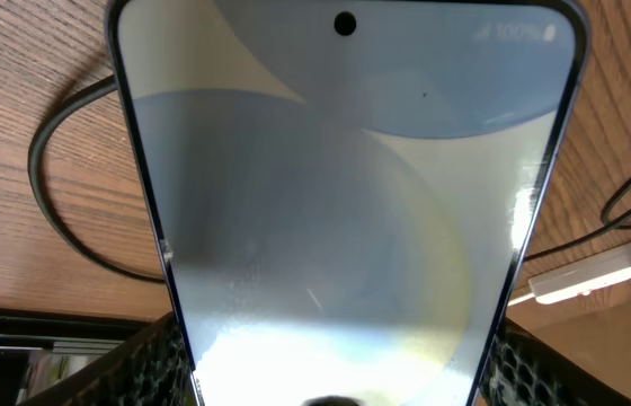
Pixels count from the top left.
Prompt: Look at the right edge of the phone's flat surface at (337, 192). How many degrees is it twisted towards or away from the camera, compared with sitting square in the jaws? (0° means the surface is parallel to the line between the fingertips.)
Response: 2° towards the camera.

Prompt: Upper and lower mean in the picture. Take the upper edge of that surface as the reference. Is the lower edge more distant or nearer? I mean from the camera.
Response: More distant.

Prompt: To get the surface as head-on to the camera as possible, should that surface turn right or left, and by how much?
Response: Turn it 4° right.

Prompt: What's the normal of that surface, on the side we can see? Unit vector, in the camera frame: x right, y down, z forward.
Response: (-0.11, 0.43, -0.90)

